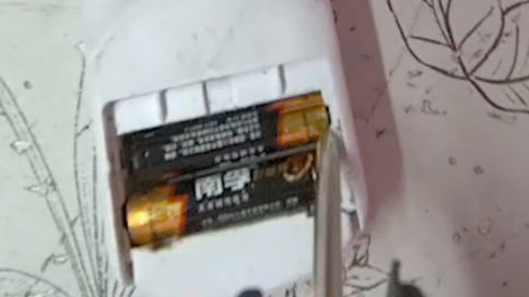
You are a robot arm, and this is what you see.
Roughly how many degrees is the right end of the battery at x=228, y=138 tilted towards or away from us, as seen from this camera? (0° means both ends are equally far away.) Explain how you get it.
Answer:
Ends: right x=328, y=114; left x=122, y=162
Axis, left to right (right, down, forward): x=0.98, y=-0.20, z=-0.01
Result: 3° towards us
